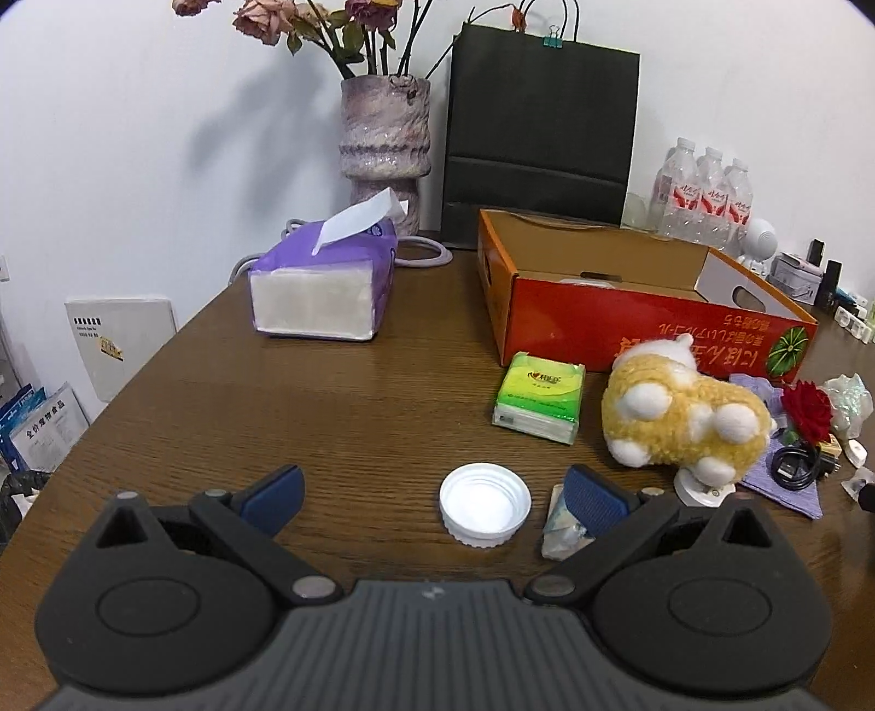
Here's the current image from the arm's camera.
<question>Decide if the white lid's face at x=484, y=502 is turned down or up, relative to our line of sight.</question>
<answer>Up.</answer>
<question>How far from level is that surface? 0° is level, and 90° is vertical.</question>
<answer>2 deg.</answer>
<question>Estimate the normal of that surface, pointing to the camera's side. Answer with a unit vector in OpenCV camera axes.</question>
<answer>[0.06, -0.84, -0.55]</answer>
